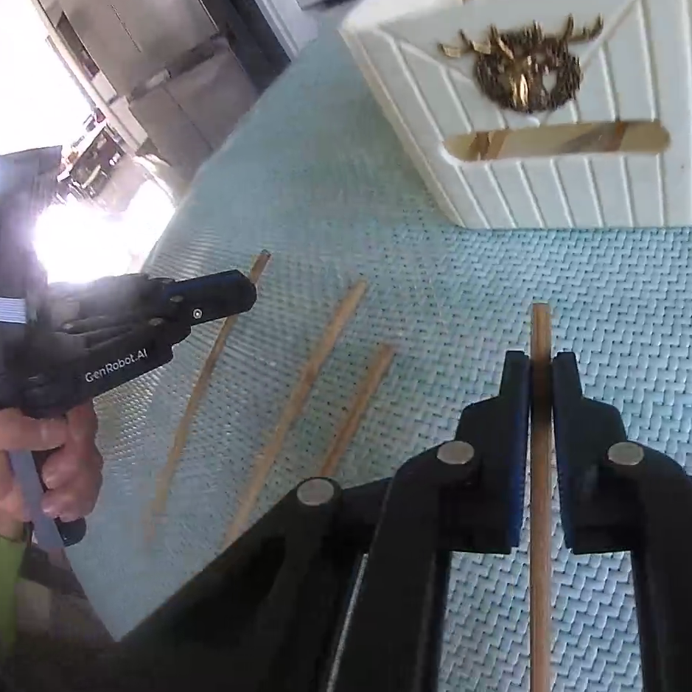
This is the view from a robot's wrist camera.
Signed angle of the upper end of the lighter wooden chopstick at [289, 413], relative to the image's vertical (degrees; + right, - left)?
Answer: 26
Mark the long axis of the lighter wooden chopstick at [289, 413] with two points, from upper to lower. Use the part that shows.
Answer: [362, 279] and [228, 549]
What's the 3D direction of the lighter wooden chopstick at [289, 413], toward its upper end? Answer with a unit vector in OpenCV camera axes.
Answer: x=0.49, y=-0.86, z=0.14
